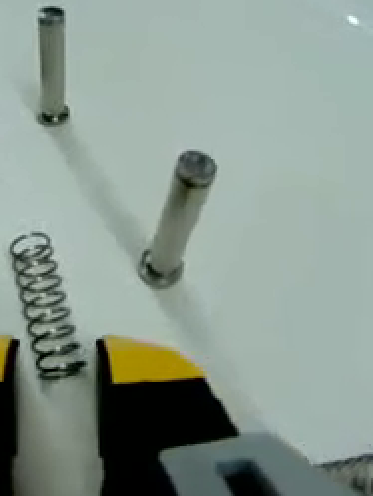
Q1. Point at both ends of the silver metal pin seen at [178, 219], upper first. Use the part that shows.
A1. [201, 152] and [152, 285]

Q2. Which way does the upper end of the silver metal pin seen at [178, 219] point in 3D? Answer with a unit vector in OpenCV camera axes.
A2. (0.23, -0.51, -0.83)

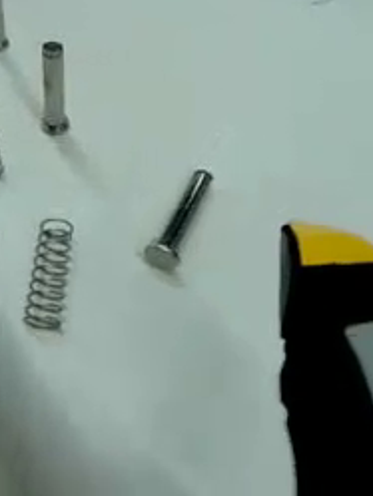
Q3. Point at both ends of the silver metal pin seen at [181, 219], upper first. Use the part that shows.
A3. [206, 170] and [155, 267]

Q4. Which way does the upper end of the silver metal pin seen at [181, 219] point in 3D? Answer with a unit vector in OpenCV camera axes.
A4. (0.34, -0.74, 0.58)

